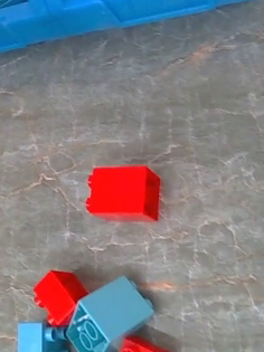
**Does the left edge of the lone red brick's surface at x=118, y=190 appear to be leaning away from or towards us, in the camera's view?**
Away from us.

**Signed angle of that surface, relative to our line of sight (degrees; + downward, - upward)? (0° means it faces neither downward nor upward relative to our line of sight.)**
-14

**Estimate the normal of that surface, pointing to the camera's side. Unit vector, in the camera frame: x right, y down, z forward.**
x=-0.34, y=-0.26, z=-0.90

